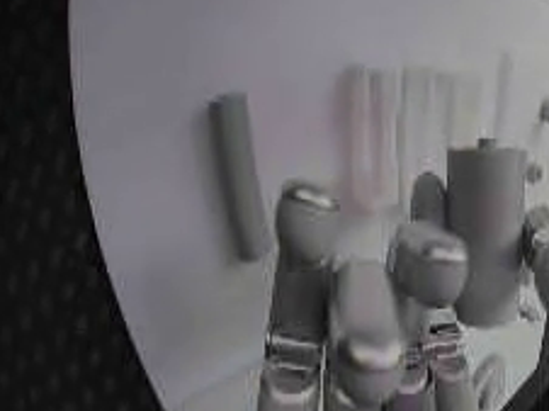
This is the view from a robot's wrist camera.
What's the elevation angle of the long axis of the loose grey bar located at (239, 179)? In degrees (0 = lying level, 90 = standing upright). 3 deg
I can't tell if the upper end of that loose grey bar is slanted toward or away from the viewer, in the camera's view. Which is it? Toward
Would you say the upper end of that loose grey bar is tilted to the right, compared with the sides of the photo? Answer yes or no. No
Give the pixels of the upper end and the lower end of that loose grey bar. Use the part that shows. (223, 94) and (259, 260)
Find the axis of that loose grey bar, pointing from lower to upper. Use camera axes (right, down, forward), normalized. [-0.26, -0.92, -0.28]
